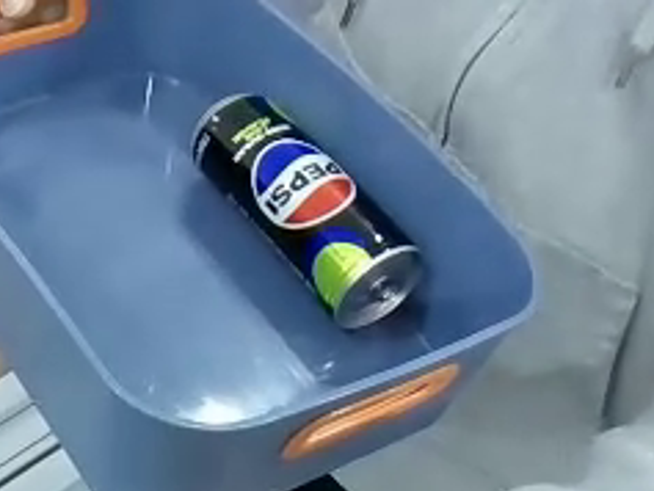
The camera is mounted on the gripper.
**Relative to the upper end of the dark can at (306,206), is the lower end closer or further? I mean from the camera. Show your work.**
Ends: lower (395,309); upper (211,108)
Axis, upper to lower (right, down, forward): (0.59, 0.68, -0.43)
Result: Closer

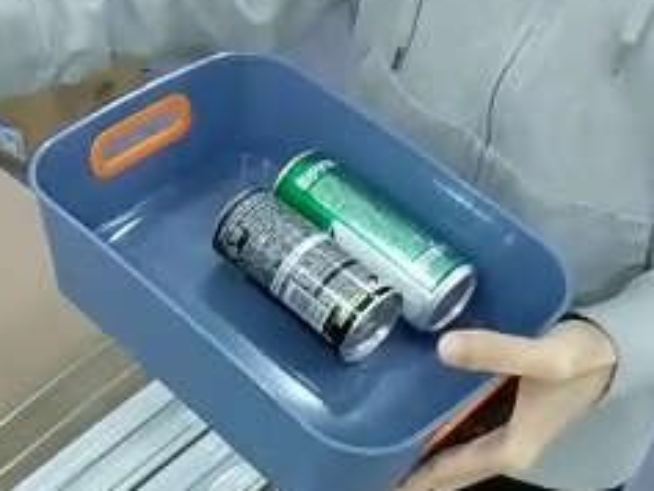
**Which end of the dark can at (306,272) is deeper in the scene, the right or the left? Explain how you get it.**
Ends: right (383,340); left (228,206)
Axis, left to right (right, down, forward): (0.68, 0.57, -0.45)
Result: Left

